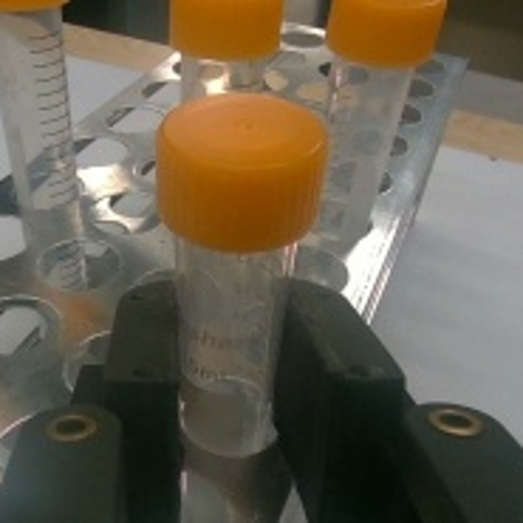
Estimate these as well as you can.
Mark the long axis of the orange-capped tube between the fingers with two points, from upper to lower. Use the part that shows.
[241, 95] and [227, 454]

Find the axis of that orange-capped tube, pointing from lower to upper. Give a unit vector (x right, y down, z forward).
(0.05, -0.73, -0.68)

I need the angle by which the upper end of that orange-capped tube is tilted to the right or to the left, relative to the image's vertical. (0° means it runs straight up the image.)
Right by 2 degrees.

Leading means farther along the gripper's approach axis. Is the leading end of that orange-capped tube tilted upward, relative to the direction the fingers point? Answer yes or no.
No.

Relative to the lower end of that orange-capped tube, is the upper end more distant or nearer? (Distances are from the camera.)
Nearer.

